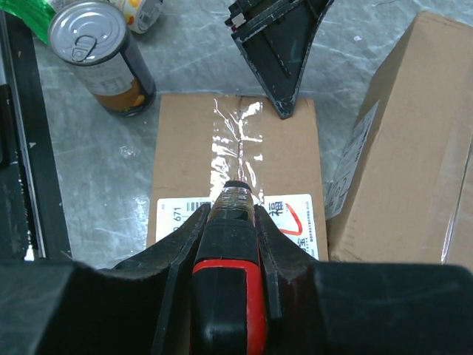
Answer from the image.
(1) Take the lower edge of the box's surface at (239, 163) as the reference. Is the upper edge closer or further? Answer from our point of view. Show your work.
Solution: Normal (right, down, forward): x=0.02, y=-0.31, z=-0.95
Result: Further
